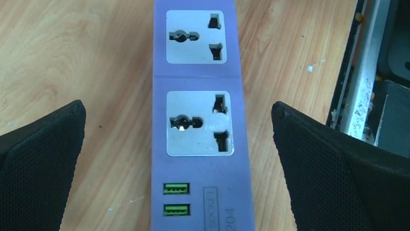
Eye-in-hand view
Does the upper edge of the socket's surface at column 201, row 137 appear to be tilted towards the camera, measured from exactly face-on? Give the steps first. Normal (right, down, forward): (0.13, -0.22, -0.97)
Result: no
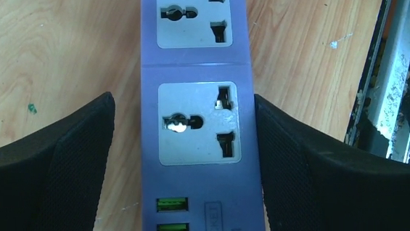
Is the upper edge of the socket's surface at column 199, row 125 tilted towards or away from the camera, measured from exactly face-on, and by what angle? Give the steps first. Normal (right, down, forward): (0.10, -0.08, -0.99)
Result: 3 degrees away from the camera
